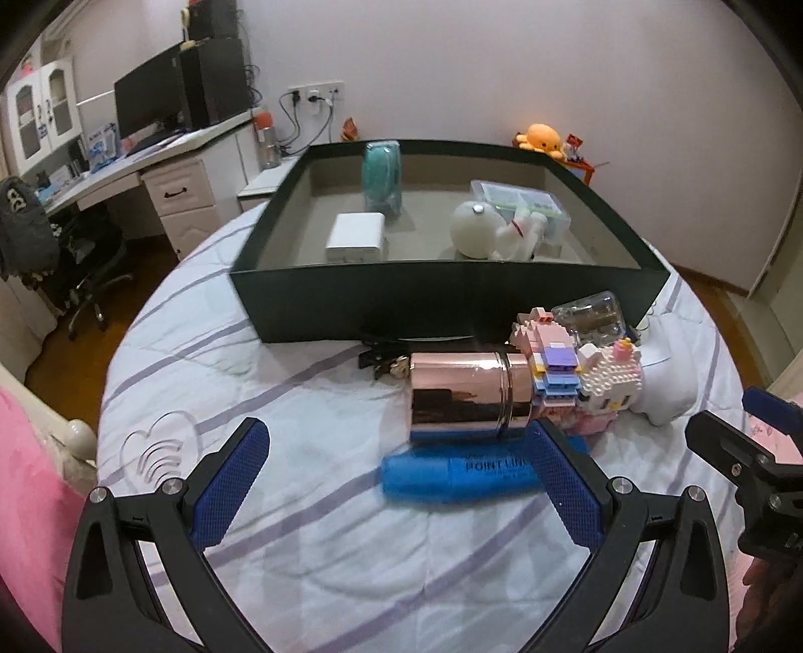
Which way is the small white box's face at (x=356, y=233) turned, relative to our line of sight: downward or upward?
up
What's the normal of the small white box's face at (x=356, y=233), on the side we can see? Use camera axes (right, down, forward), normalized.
[0.01, -0.63, -0.77]
